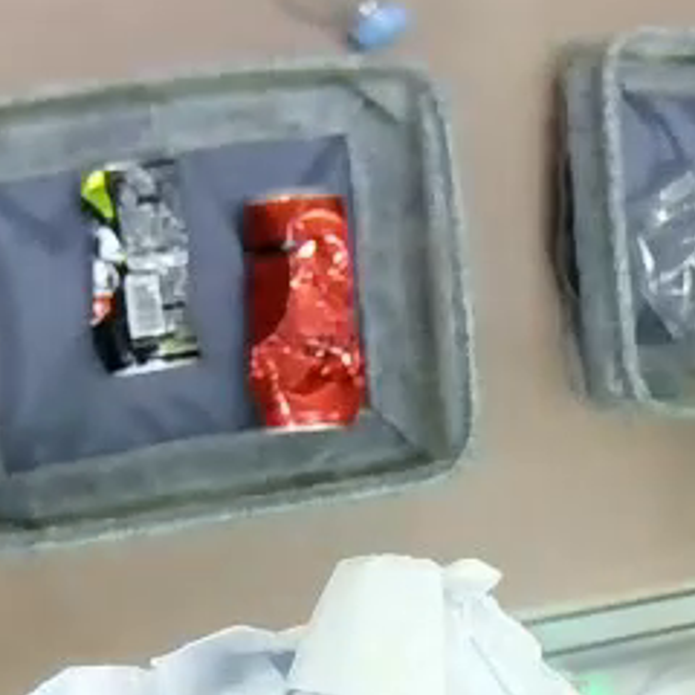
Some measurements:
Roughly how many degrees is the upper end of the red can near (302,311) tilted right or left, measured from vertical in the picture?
left by 6 degrees
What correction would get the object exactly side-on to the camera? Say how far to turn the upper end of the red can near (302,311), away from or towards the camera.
turn it away from the camera by 1 degree
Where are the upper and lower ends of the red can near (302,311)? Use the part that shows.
(290,192) and (314,430)
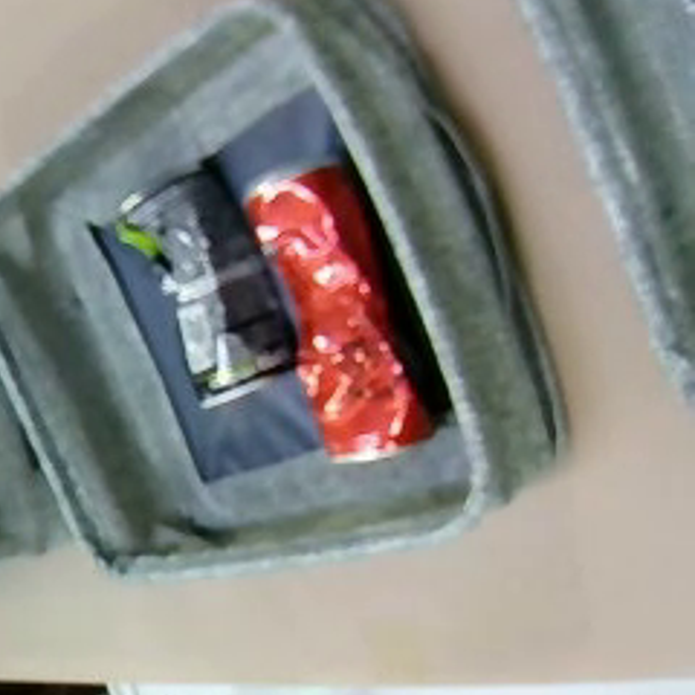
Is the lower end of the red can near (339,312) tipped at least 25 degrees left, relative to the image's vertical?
no
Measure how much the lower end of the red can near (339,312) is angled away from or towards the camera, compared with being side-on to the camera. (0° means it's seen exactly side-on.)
away from the camera by 6 degrees
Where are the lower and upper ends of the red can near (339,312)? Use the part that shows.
(374,457) and (298,168)
